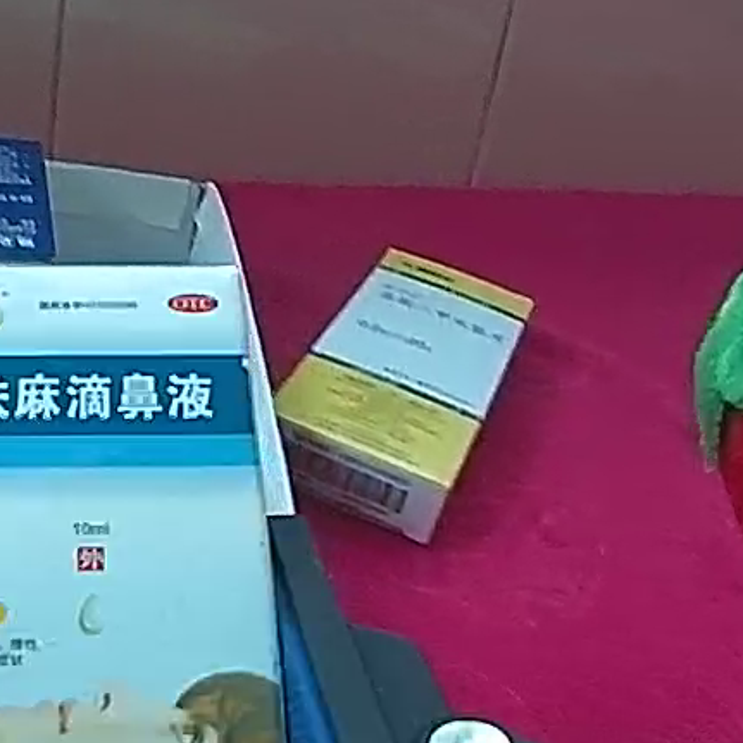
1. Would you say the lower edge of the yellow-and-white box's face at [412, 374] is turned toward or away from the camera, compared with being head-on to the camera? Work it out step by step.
Normal (right, down, forward): x=0.23, y=-0.80, z=-0.56
Result: Toward
